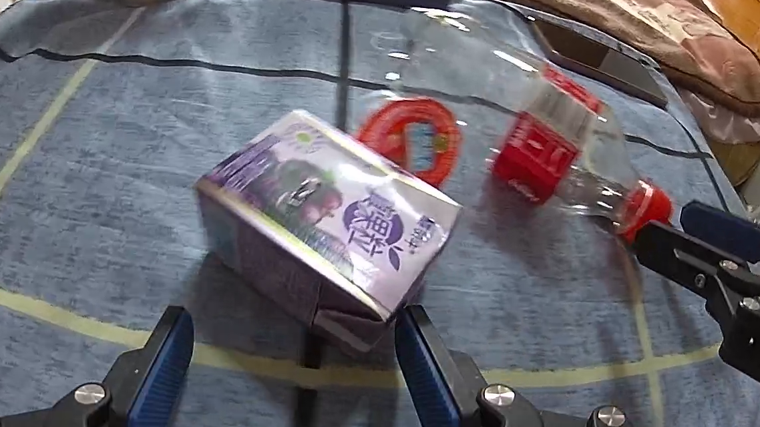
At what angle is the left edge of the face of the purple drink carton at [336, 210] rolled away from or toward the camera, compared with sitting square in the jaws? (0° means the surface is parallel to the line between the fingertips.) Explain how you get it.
Normal (right, down, forward): (0.22, -0.58, -0.79)
Line between the fingertips: (0.97, 0.01, 0.22)
Result: toward by 2 deg
